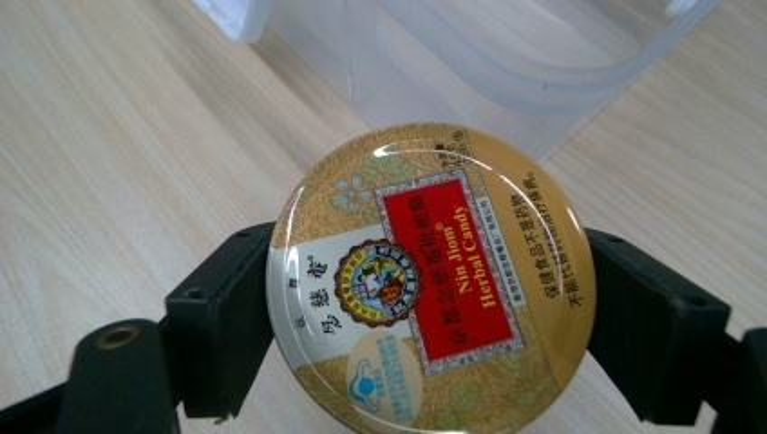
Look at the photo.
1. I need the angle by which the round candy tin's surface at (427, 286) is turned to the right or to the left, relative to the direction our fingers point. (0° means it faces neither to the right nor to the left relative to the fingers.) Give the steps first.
Normal (right, down, forward): x=0.01, y=-0.28, z=-0.96
Fingers: x=-0.01, y=-0.31, z=0.95
Result: 0 deg
